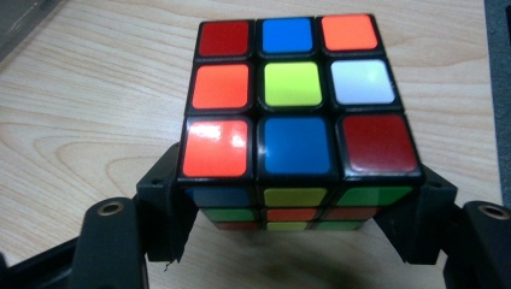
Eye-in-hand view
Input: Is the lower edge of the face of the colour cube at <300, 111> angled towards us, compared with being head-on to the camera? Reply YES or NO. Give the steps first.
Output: Normal (right, down, forward): x=-0.05, y=-0.43, z=-0.90
Result: YES
